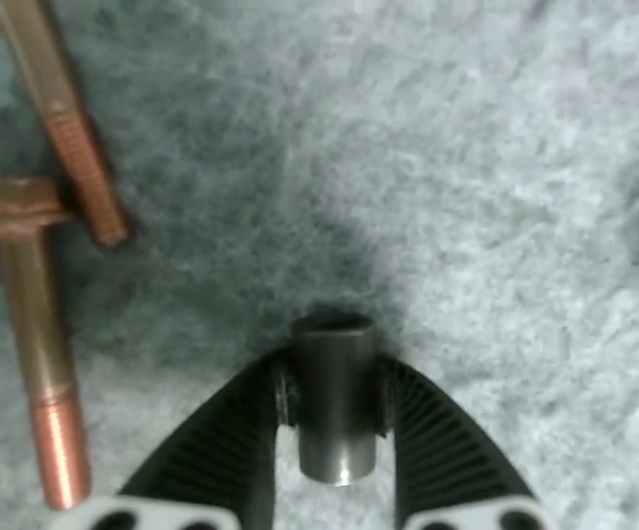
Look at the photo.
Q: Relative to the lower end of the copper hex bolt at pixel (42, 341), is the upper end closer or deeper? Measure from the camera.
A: Closer.
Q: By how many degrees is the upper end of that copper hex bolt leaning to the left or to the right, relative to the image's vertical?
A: Left by 11 deg.
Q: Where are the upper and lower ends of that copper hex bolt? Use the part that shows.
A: (12, 178) and (74, 505)
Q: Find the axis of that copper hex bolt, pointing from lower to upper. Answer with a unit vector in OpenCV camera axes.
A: (-0.06, -0.98, -0.21)
